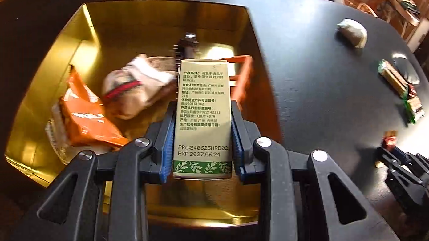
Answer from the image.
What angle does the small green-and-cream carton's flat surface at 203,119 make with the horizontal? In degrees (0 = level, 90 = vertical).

10°

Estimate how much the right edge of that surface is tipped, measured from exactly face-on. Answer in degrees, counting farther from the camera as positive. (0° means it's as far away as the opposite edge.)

2

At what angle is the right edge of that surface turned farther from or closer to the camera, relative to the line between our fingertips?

1° farther from the camera

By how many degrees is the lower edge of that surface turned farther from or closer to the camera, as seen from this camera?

14° closer to the camera

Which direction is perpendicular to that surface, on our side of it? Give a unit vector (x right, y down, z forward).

x=0.09, y=-0.25, z=-0.97

